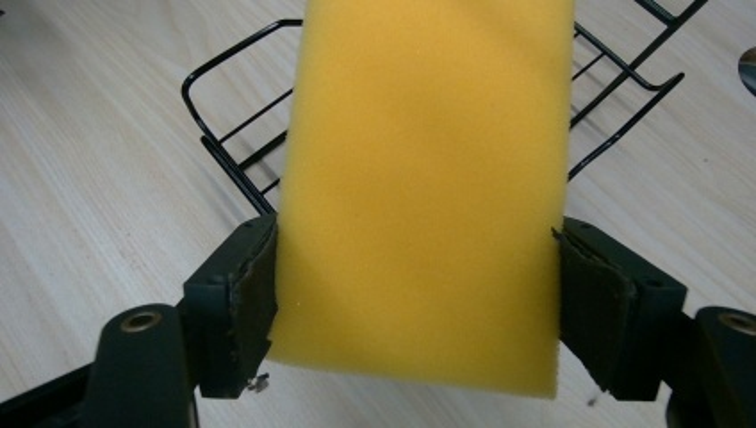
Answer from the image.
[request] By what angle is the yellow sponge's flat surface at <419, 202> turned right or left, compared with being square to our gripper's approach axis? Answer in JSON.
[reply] {"direction": "left", "degrees": 3}
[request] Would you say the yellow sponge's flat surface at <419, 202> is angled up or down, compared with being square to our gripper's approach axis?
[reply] Up.
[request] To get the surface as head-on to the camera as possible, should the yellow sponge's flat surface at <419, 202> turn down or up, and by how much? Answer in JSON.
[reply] {"turn": "down", "degrees": 4}
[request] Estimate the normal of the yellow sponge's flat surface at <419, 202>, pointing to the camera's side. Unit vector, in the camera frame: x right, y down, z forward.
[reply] x=-0.05, y=-0.04, z=-1.00
